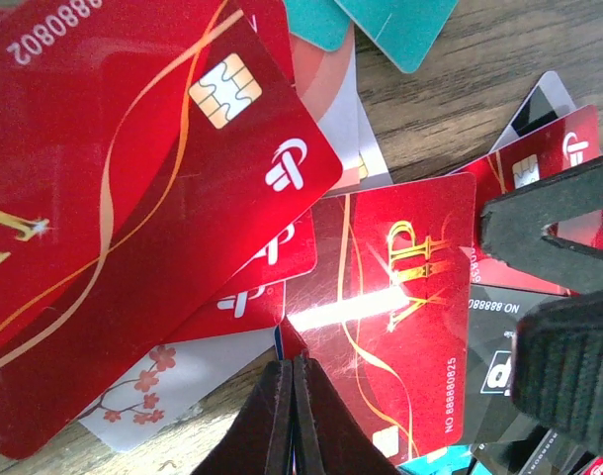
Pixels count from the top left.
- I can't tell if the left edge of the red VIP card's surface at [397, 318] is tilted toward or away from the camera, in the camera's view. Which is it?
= Toward
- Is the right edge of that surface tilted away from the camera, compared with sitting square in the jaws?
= Yes
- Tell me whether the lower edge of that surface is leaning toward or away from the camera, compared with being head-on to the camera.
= Away
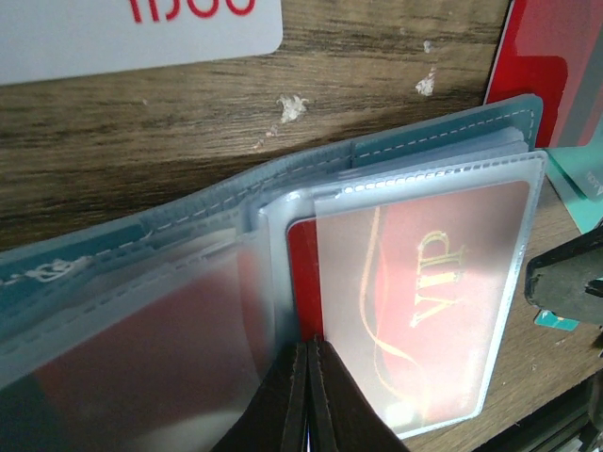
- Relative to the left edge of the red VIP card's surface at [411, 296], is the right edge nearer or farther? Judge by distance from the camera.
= Farther
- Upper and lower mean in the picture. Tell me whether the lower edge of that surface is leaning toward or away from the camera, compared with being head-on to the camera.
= Away
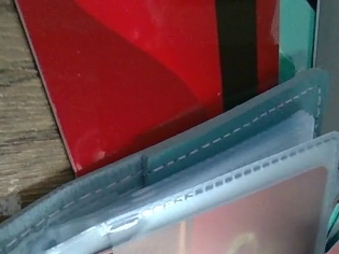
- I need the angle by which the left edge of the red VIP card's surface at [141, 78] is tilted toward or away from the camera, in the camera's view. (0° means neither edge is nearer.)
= 43° toward
